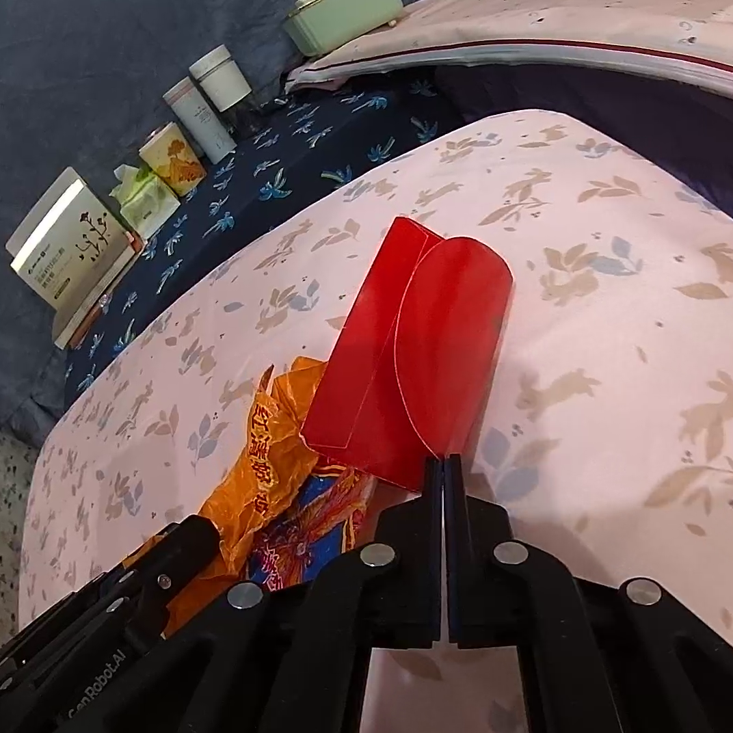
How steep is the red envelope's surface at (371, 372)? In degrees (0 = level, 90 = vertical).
52 deg
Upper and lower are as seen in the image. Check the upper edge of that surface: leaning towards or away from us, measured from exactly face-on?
away
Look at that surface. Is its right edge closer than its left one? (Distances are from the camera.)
no
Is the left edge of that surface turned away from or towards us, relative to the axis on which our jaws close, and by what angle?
towards by 26 deg
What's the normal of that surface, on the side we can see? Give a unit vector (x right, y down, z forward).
(0.27, -0.16, -0.95)
